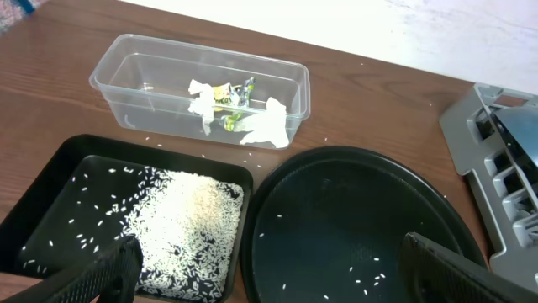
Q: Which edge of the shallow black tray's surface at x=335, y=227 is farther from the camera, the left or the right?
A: right
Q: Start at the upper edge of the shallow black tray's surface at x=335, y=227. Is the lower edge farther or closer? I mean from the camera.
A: closer
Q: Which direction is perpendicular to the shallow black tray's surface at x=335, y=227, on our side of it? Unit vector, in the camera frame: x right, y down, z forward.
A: x=0.16, y=-0.58, z=-0.80
